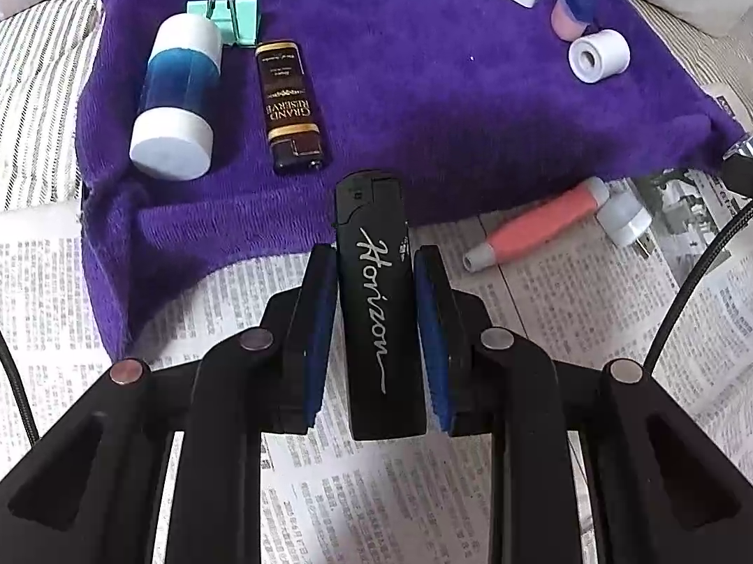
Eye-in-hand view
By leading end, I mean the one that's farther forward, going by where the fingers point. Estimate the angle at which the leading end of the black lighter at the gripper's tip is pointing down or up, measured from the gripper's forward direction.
47 degrees up
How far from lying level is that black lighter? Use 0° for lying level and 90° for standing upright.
5 degrees
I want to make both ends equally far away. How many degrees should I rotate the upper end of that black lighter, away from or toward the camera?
turn it 8 degrees toward the camera
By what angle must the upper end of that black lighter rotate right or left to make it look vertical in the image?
turn it 4 degrees right
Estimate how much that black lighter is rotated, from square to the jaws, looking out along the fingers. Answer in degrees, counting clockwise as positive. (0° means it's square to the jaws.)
-5
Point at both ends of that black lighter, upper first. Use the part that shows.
(x=371, y=169) and (x=388, y=439)
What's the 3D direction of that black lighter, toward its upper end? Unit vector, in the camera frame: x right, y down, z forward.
x=-0.06, y=-0.98, z=0.18
